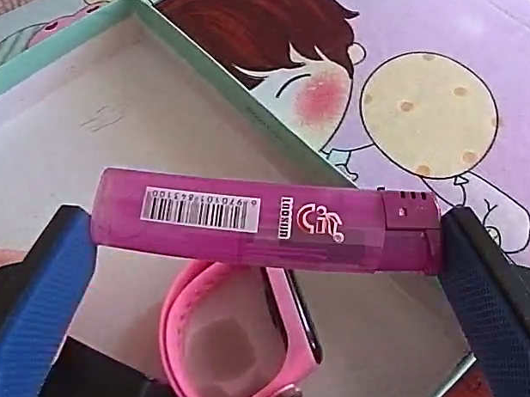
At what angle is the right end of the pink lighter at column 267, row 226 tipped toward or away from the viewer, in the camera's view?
3 deg toward.
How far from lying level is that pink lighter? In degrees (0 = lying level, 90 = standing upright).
9 deg.
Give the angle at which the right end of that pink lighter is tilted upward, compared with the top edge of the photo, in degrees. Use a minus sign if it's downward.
-6
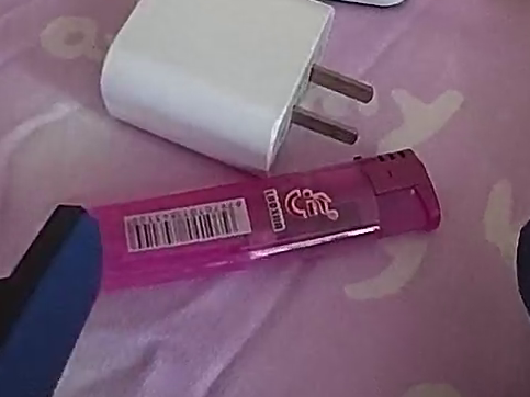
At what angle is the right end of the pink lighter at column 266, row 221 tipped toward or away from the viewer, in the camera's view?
7 deg away.
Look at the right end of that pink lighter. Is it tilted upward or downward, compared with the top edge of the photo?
Up.
